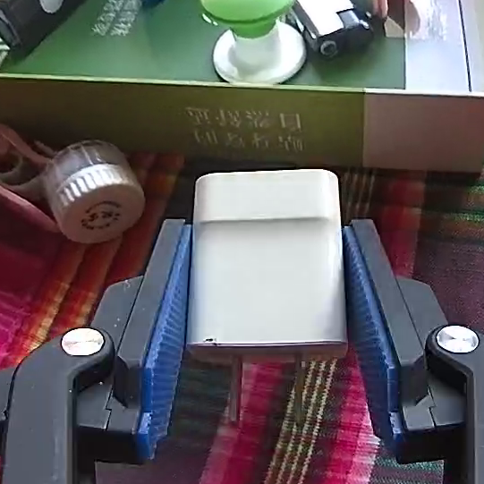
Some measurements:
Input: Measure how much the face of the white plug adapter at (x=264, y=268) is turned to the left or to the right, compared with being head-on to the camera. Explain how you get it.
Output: Normal (right, down, forward): (-0.10, -0.31, -0.95)
Result: 4° left
